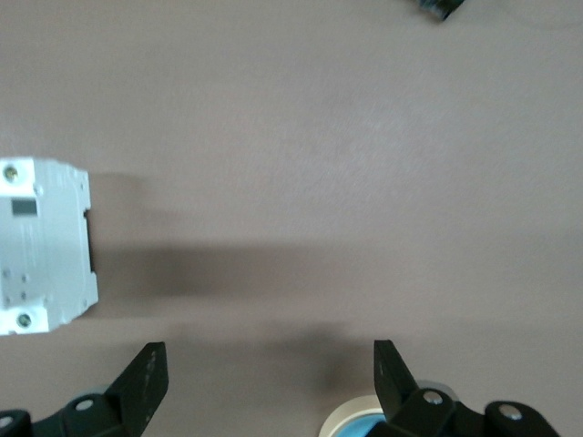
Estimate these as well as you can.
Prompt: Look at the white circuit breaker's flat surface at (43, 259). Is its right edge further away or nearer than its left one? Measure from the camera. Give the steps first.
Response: Normal (right, down, forward): (0.98, -0.18, -0.04)
Result: further away

